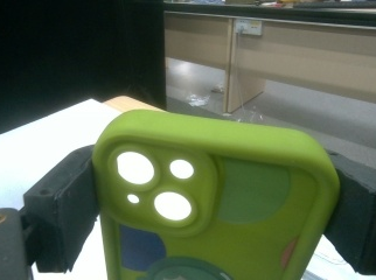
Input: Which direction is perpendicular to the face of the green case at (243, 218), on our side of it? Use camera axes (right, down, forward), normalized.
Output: (-0.09, 0.36, -0.93)
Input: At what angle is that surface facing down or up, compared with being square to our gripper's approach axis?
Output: down by 4 deg
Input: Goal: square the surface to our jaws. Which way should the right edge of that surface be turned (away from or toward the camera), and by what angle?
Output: turn it away from the camera by 8 deg
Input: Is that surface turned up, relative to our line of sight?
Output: no
